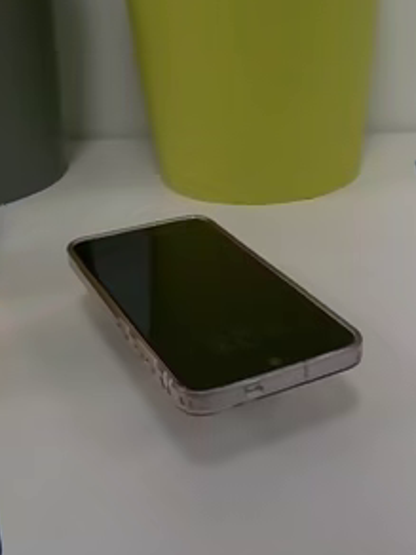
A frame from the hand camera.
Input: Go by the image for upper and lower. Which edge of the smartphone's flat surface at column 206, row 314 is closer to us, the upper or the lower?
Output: lower
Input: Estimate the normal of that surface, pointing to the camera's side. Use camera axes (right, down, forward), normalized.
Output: (-0.07, -0.90, -0.44)
